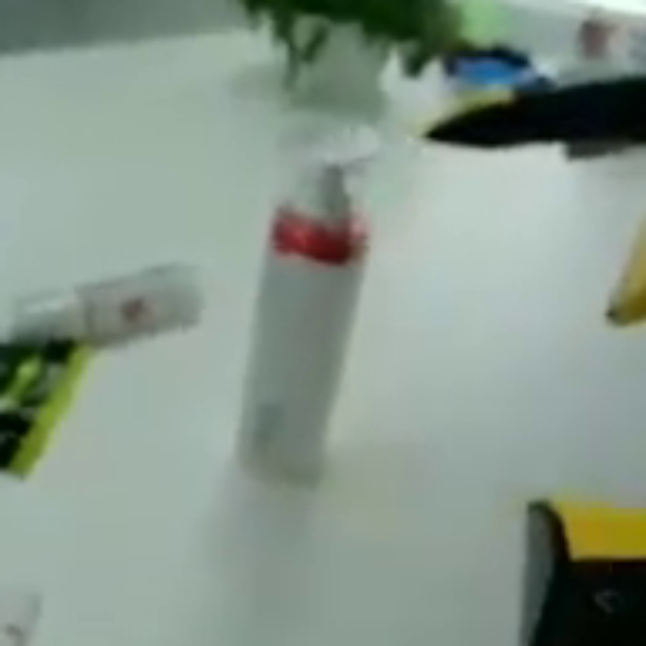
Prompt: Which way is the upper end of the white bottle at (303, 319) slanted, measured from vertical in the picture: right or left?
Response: Right.

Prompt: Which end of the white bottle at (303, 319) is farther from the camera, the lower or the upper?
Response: Lower.

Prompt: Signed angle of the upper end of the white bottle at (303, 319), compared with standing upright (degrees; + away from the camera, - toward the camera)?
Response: 2

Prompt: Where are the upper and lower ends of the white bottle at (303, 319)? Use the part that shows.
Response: (329, 161) and (270, 475)

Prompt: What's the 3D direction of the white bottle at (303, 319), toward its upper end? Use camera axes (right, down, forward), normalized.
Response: (0.17, -0.87, -0.46)

